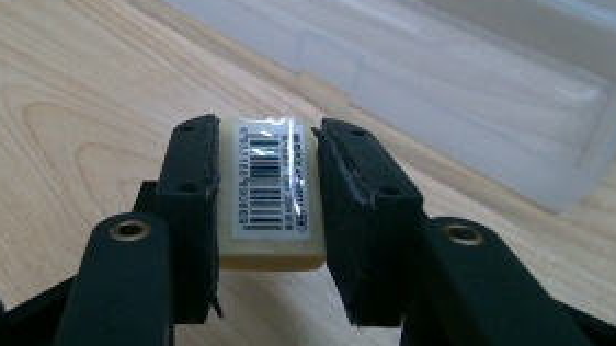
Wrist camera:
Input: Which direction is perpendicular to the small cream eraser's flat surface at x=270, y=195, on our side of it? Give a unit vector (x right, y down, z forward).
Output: [0.13, -0.45, -0.88]
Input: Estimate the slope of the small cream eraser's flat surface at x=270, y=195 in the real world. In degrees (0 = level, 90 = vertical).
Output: 6 degrees.
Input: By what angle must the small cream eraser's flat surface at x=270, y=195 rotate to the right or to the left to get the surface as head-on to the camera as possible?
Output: Turn it 4 degrees left.
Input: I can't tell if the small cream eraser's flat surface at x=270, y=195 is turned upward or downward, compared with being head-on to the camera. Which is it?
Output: Up.
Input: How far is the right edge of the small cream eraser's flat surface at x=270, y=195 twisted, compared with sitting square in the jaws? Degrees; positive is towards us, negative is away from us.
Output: 1
